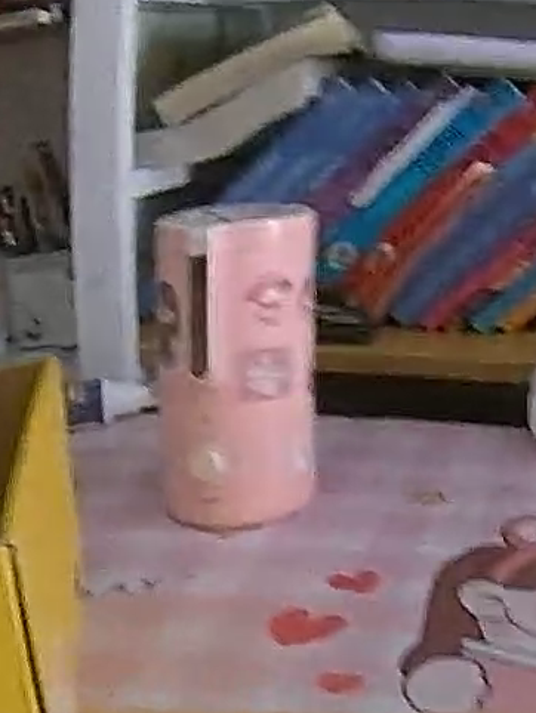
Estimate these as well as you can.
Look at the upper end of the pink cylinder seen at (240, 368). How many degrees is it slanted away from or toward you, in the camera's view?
toward by 15 degrees
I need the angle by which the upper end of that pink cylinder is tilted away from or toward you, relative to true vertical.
away by 1 degree
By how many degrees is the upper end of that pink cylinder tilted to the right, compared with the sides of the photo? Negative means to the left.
1
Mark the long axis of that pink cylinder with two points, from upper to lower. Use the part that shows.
(246, 207) and (241, 531)
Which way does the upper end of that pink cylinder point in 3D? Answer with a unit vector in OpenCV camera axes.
[-0.01, -0.97, -0.24]
